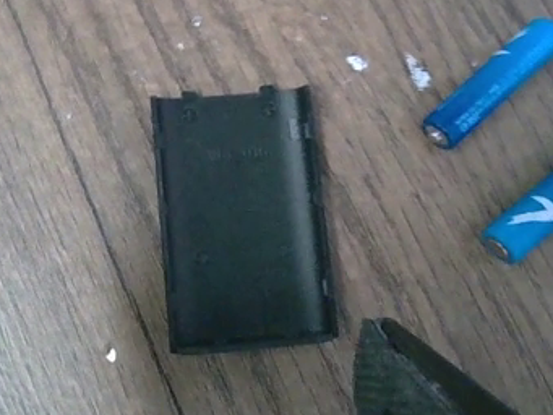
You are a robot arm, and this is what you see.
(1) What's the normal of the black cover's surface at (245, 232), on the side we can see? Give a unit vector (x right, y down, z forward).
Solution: (0.19, -0.07, -0.98)
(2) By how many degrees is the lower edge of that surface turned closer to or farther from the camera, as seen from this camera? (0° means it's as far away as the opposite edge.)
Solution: 2° closer.
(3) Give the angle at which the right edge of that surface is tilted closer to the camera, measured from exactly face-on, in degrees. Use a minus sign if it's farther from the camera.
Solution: -8
